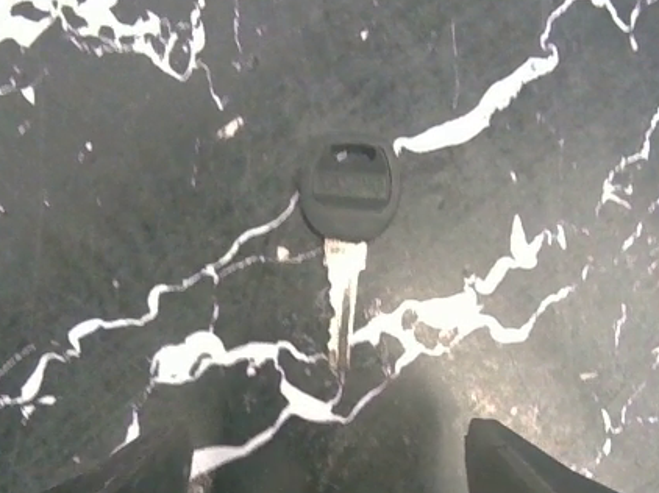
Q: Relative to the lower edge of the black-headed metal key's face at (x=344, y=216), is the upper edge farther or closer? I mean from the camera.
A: farther
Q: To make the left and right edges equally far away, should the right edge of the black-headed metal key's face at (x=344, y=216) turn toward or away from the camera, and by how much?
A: turn it away from the camera by 1 degree
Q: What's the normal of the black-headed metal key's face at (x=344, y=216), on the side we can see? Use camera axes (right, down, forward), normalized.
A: (-0.03, -0.16, -0.99)
